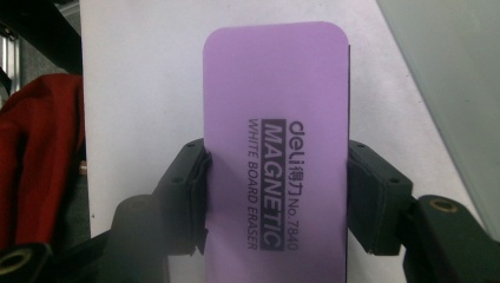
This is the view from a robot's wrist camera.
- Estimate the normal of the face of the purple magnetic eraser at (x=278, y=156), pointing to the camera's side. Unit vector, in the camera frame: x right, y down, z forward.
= [-0.16, 0.02, -0.99]
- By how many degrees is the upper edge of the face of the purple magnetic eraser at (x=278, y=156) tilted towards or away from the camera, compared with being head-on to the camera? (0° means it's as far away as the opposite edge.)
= 4 degrees towards.
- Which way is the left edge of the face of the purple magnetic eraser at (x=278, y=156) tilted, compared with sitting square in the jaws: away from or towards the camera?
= Away.
